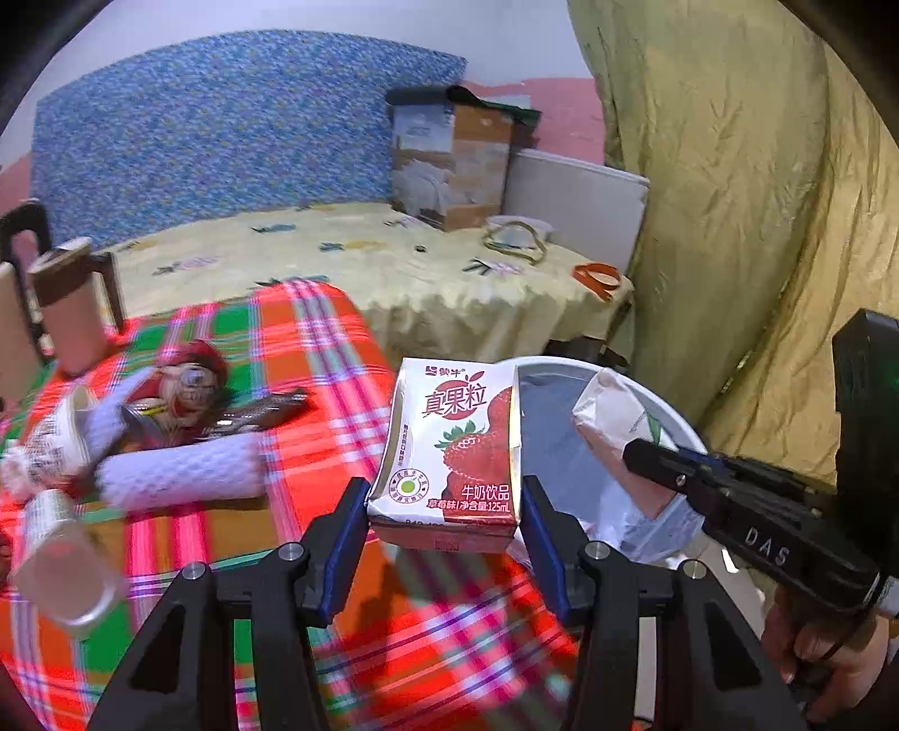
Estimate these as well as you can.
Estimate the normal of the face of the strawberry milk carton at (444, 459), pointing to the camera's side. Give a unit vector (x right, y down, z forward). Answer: (-0.04, -0.70, -0.72)
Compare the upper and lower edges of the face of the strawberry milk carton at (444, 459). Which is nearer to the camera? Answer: Lower
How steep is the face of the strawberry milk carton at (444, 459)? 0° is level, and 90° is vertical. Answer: 17°
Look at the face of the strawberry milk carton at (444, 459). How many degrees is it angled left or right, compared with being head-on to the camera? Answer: Left by 3°
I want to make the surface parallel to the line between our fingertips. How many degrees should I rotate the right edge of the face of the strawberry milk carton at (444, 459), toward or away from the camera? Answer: Turn it away from the camera by 3°
